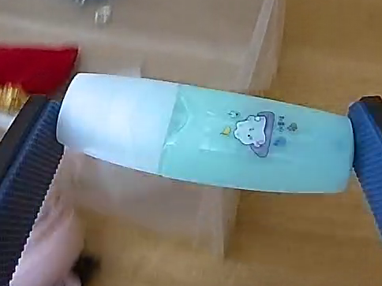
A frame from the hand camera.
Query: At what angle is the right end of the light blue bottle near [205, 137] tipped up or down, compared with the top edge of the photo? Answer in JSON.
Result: {"direction": "down", "degrees": 10}
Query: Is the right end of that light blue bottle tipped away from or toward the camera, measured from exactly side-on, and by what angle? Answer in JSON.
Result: {"direction": "toward", "degrees": 1}
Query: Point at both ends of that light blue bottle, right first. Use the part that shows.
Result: [352, 159] and [61, 106]
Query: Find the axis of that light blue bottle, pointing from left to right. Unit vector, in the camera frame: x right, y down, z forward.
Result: x=0.98, y=0.19, z=-0.04
